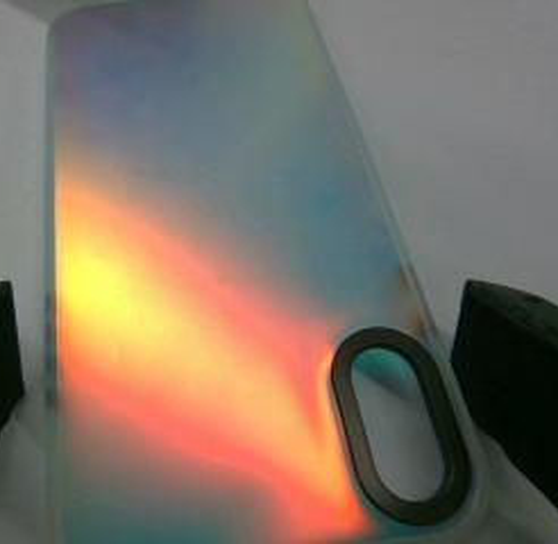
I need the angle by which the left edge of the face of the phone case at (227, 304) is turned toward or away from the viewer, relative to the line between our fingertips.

away by 2°

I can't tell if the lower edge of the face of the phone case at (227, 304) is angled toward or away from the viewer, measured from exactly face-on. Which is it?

toward

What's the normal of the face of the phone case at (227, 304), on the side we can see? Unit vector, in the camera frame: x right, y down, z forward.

[0.13, -0.44, -0.89]

